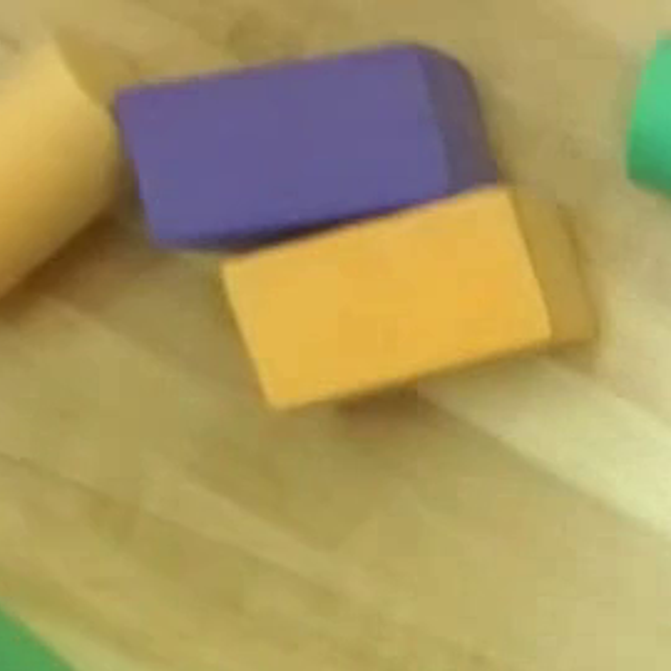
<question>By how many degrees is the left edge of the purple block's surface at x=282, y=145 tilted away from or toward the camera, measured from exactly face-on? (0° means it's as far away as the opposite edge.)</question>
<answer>22° away</answer>
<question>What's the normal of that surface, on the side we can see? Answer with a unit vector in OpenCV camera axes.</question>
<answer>[-0.35, -0.02, -0.93]</answer>
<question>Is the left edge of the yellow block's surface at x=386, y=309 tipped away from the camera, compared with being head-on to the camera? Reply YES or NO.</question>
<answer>YES</answer>
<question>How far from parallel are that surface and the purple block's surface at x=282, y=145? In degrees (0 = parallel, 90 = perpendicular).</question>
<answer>5°</answer>
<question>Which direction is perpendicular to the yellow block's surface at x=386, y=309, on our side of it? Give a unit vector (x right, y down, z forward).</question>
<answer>[-0.37, 0.06, -0.93]</answer>
